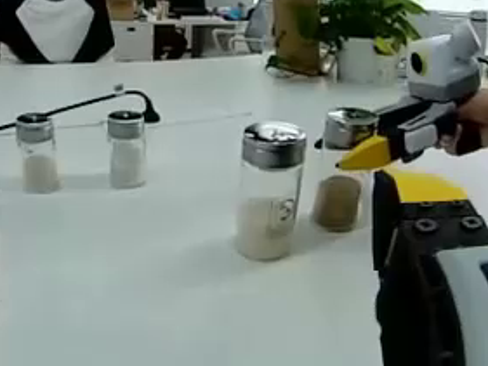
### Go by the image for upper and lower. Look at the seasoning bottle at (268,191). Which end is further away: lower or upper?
The lower end.

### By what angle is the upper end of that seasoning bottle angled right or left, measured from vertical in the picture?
Right by 8°.

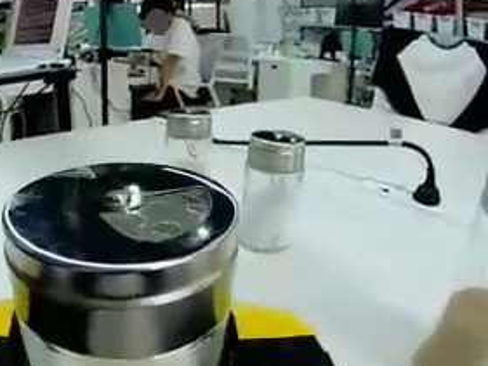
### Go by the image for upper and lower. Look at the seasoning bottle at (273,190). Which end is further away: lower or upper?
The lower end.

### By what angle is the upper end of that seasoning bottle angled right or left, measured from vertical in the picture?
Right by 9°.

